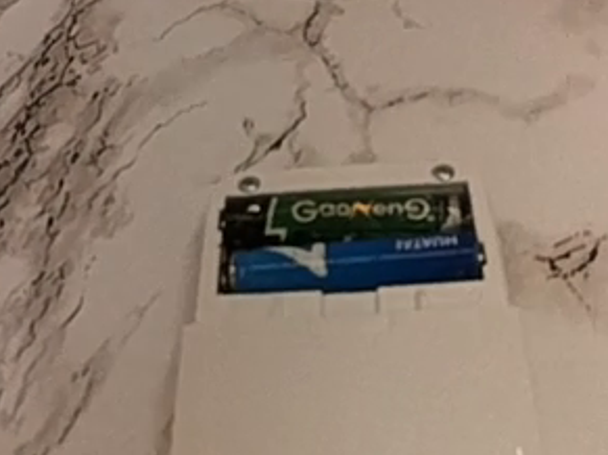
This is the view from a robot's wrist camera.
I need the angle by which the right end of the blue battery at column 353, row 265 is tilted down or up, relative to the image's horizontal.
up by 4°

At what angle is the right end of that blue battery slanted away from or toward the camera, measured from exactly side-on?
toward the camera by 3°

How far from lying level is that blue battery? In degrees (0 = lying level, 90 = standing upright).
1°

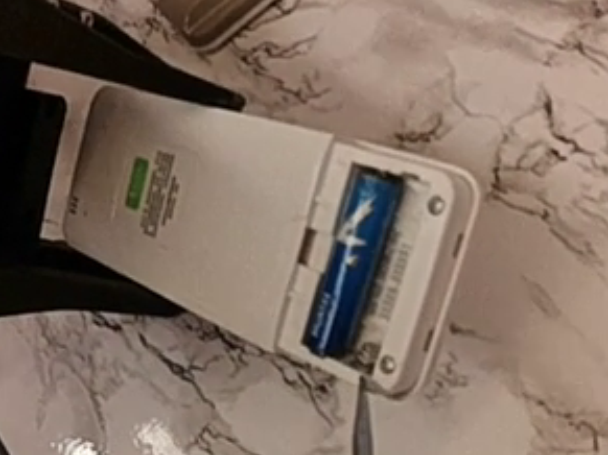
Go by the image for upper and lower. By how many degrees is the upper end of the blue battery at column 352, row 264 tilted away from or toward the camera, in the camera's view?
toward the camera by 5°

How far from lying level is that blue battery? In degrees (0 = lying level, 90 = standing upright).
20°

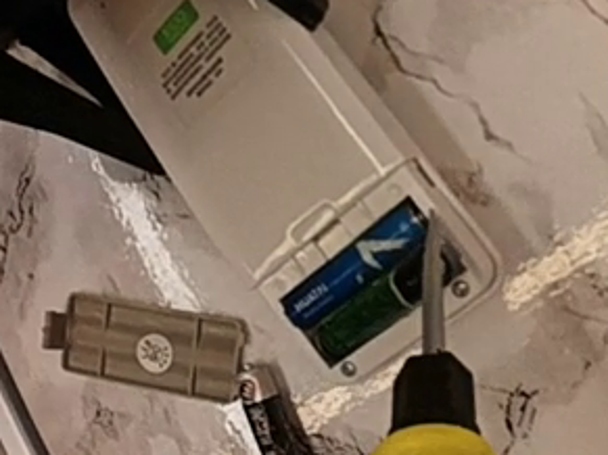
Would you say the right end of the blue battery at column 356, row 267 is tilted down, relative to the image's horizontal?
no

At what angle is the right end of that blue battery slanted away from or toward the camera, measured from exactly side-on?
toward the camera by 24°

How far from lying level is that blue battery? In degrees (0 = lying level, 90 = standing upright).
18°

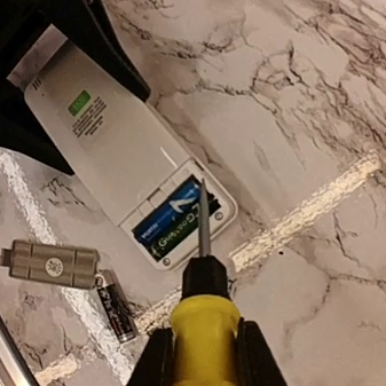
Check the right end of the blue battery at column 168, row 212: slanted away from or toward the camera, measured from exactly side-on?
toward the camera

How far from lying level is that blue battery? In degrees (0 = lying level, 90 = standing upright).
17°

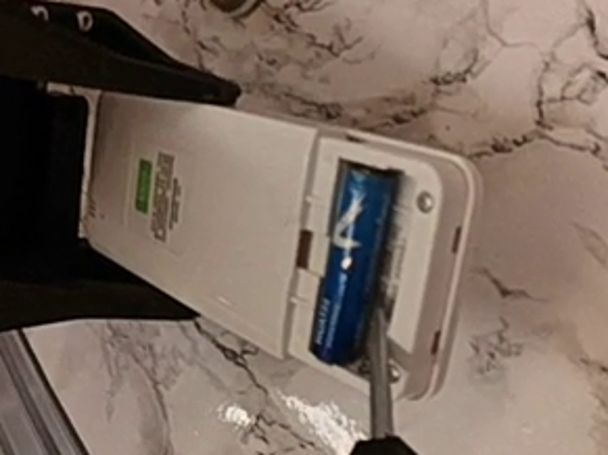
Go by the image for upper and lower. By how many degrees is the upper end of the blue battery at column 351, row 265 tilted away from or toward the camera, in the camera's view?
toward the camera by 11°

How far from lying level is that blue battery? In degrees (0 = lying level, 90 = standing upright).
17°

